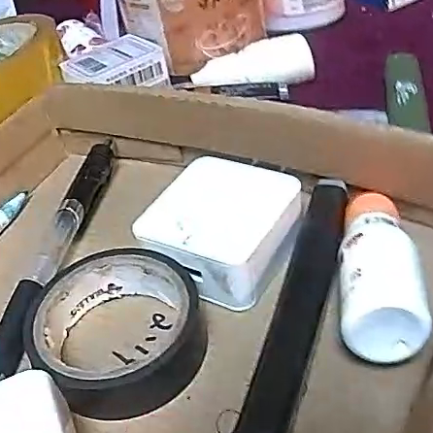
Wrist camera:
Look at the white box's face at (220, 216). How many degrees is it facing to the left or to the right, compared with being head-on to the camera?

11 degrees to the left

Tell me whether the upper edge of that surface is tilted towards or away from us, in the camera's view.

Away from us

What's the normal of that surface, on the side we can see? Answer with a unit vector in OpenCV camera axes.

[-0.14, -0.74, -0.66]

